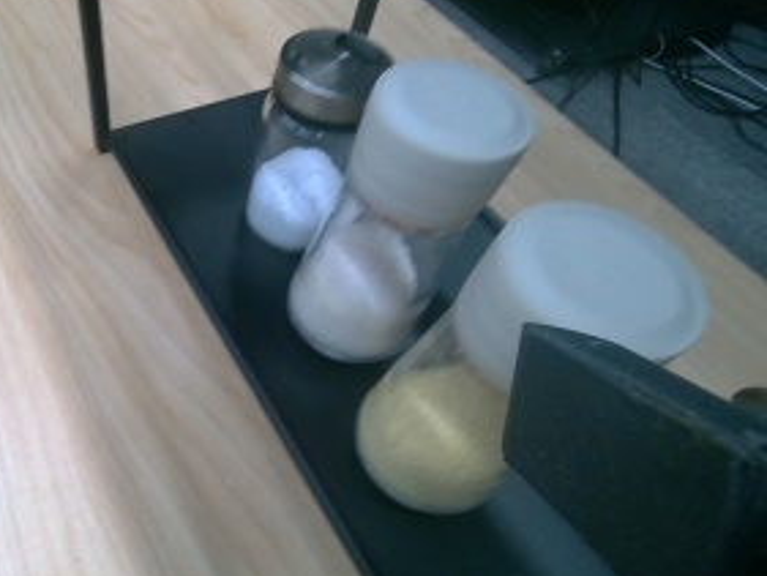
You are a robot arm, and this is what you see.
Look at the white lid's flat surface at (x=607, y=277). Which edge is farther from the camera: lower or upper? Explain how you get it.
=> Normal (right, down, forward): x=0.29, y=-0.58, z=-0.76
Result: the upper edge
